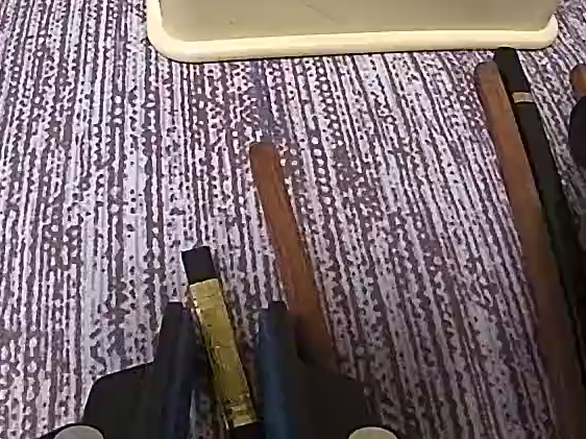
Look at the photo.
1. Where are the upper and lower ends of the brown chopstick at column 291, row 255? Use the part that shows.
column 257, row 142 and column 323, row 368
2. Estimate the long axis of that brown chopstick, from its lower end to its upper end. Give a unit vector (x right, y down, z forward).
[-0.26, -0.82, 0.51]
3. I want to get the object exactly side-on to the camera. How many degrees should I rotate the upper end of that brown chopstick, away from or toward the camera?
turn it toward the camera by 29°
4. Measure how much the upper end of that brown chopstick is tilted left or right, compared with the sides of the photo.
left by 16°
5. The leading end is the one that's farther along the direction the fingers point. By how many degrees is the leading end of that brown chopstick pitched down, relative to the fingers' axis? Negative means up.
-36
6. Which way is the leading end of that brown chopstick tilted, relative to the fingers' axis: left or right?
left
